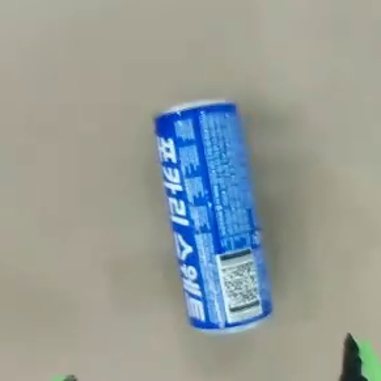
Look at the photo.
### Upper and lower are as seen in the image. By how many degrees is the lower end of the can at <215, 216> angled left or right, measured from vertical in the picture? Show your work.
Ends: lower <233, 330>; upper <196, 103>
Result: Right by 9°

